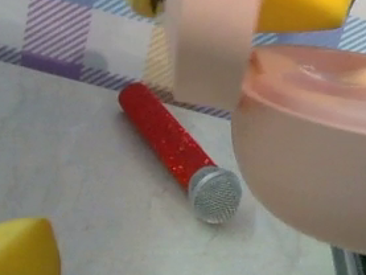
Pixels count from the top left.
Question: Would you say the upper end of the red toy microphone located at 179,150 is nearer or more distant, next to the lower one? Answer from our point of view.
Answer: More distant

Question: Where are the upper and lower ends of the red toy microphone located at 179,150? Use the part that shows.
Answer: 125,87 and 233,214

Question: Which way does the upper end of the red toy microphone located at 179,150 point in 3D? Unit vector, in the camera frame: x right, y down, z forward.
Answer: (-0.45, -0.50, 0.74)

